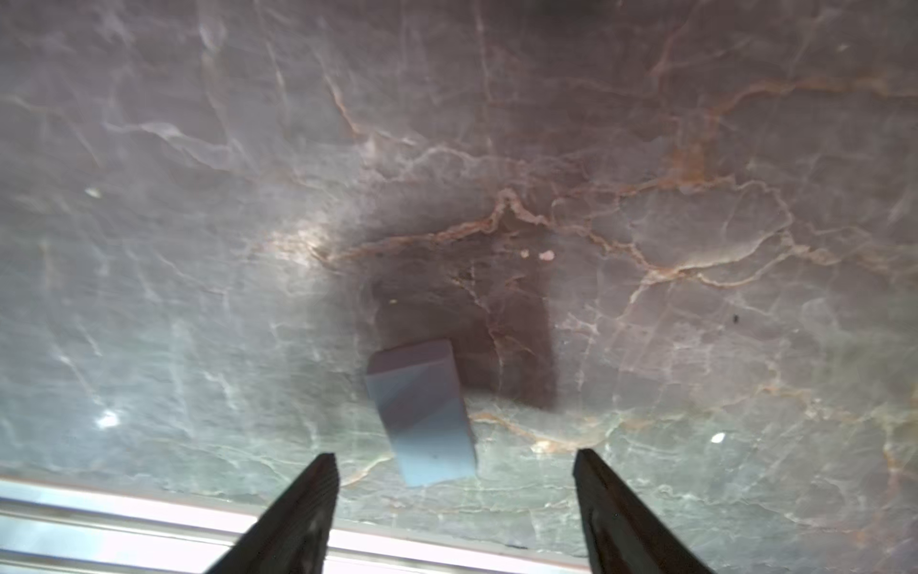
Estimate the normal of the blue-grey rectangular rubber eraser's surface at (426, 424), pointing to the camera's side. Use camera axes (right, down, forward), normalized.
[0.07, 0.41, -0.91]
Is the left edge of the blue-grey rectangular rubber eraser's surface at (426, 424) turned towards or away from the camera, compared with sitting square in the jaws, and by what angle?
towards the camera by 4 degrees
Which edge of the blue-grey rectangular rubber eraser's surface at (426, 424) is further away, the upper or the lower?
the lower edge
